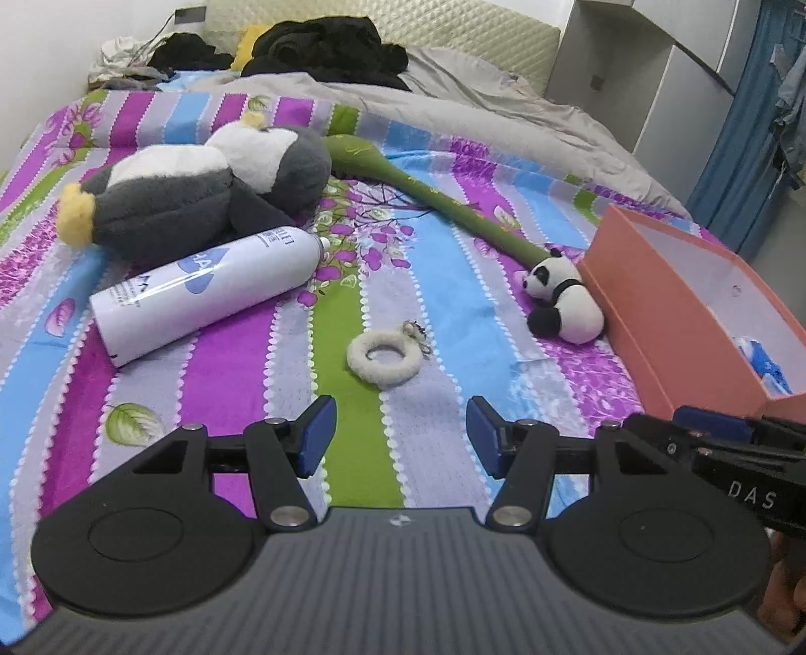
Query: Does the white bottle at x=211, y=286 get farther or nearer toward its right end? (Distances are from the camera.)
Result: farther
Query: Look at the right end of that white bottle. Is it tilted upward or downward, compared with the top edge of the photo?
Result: up
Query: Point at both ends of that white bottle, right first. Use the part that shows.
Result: x=327, y=241 and x=101, y=337
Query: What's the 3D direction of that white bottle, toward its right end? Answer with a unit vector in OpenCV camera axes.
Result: (0.64, -0.41, 0.66)
